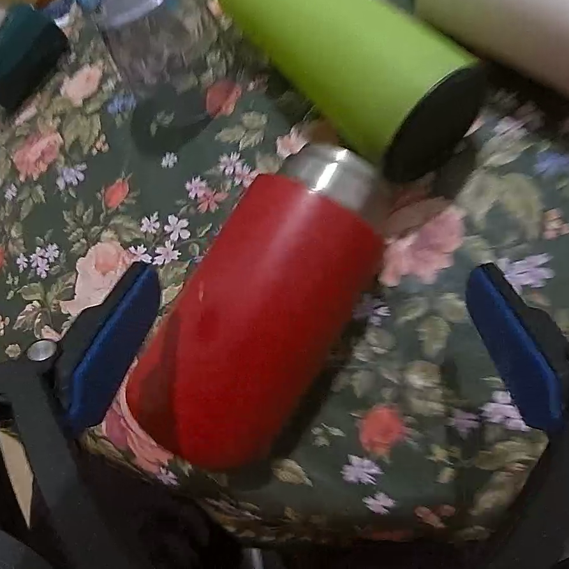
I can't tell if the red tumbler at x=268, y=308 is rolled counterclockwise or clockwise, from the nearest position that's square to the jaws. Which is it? Clockwise
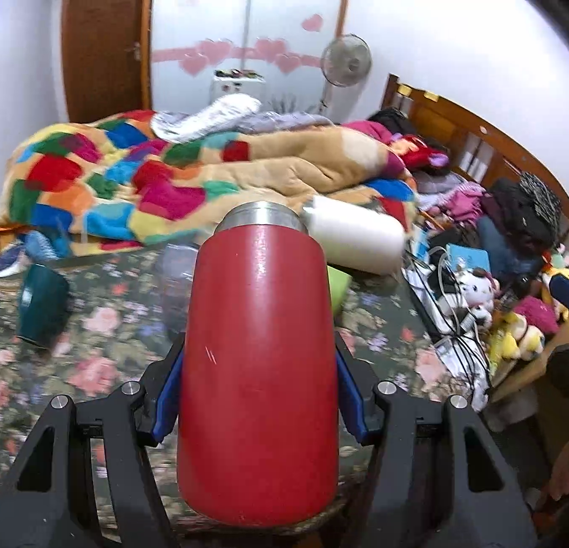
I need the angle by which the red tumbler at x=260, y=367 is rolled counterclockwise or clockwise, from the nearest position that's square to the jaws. Clockwise by 2 degrees
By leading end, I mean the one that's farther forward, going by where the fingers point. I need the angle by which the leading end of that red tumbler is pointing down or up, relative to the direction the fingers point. Up by 48 degrees
